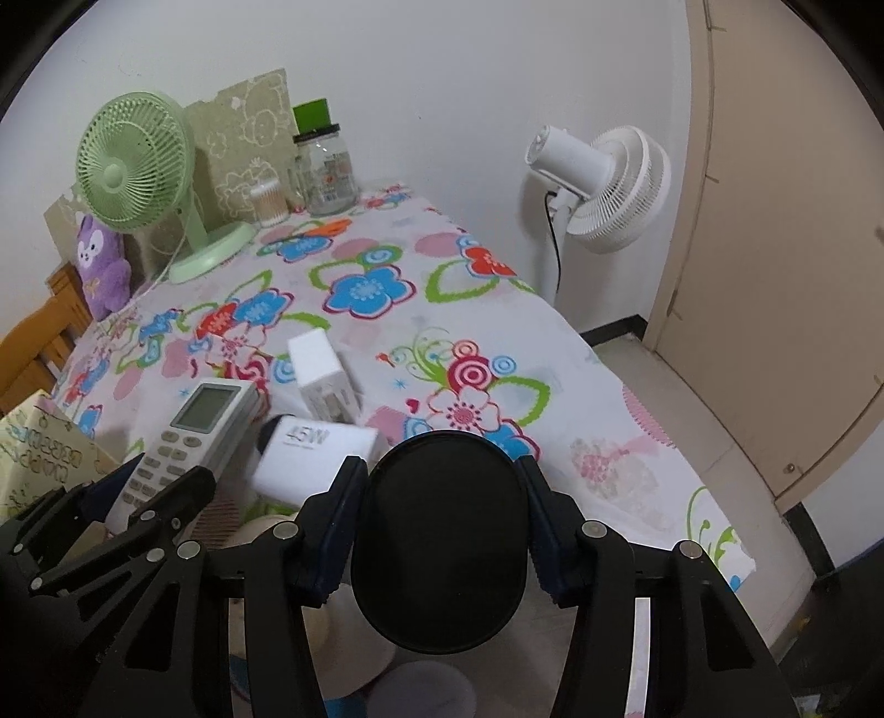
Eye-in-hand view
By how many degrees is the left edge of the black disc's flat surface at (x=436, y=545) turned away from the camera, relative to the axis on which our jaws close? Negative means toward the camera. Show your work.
Normal (right, down, forward): (-0.11, -0.59, -0.80)
Line between the fingertips: (1.00, 0.00, 0.01)
Result: 7

